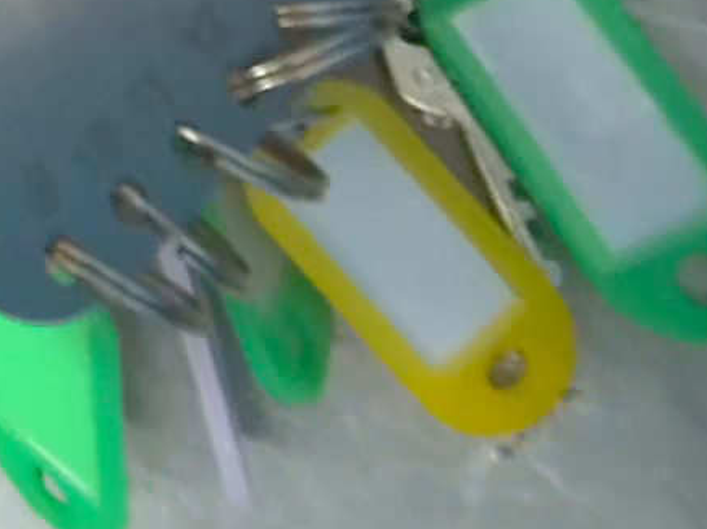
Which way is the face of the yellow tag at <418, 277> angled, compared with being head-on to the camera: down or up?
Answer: Down.
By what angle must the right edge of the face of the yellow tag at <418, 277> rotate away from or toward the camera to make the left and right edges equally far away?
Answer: Turn it 24° toward the camera.
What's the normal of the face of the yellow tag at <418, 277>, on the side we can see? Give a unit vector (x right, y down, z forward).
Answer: [0.35, 0.34, -0.87]
